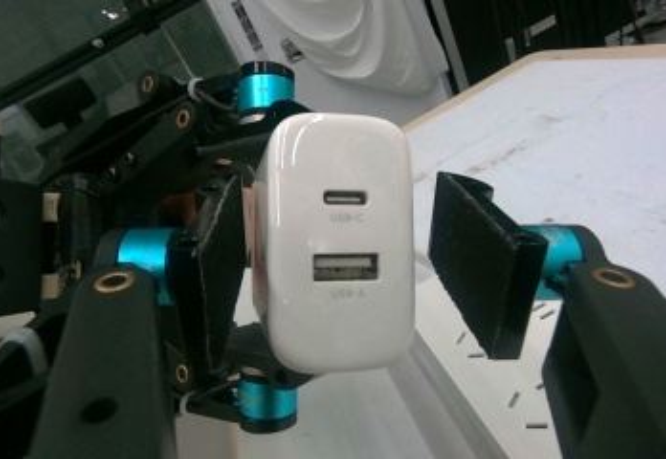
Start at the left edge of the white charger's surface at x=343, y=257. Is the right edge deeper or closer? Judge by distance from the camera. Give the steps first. Normal (right, down, forward): [0.21, -0.05, -0.98]
Result: deeper
